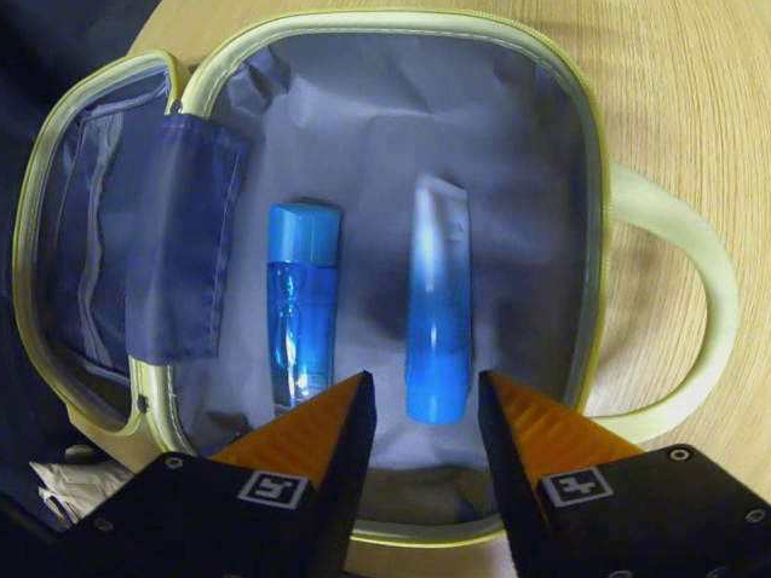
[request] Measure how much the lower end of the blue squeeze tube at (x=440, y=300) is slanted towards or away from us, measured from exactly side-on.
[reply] towards by 3 degrees
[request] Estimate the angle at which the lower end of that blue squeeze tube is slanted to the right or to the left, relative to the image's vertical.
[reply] 0 degrees
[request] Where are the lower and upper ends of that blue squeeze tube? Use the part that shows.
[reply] (x=439, y=425) and (x=440, y=174)
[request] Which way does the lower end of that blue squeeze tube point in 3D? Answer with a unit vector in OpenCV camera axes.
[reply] [-0.02, 1.00, -0.07]
